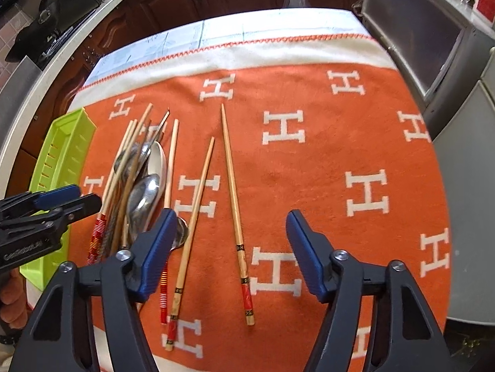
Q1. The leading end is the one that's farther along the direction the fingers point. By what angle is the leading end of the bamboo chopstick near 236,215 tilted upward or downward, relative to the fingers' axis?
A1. Up by 47°

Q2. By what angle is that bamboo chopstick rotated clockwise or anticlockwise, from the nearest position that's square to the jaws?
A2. Anticlockwise by 9°

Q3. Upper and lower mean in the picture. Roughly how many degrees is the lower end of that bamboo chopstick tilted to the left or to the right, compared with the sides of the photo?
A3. Right by 7°

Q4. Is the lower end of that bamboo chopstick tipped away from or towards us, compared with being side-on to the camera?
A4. Towards

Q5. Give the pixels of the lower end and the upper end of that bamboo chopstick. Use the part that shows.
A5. 250,325 and 222,104

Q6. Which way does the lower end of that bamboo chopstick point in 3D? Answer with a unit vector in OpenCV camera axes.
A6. x=0.15, y=0.93, z=-0.35

